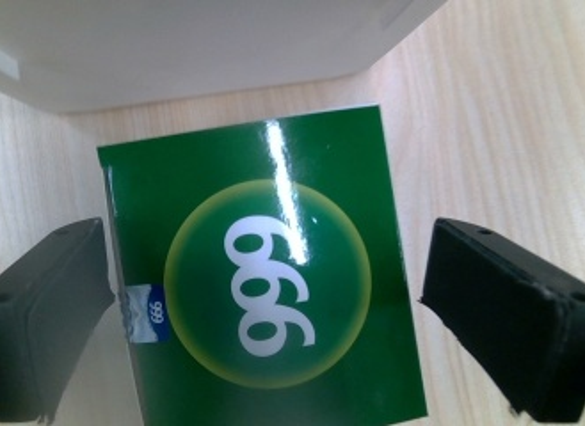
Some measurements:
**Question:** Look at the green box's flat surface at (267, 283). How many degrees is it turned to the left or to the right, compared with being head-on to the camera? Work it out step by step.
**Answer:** Normal (right, down, forward): (0.17, 0.00, -0.99)
Result: Right by 6°

